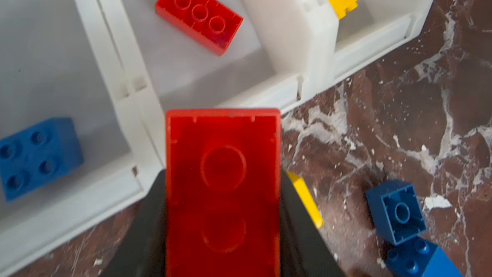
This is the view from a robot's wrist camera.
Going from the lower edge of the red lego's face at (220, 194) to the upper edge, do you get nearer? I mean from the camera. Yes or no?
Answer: yes
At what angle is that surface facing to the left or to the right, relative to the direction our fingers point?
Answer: to the left by 4 degrees
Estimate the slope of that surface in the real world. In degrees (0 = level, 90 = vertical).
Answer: 21 degrees
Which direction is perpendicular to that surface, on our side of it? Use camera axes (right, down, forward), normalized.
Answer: (0.02, 0.32, -0.95)
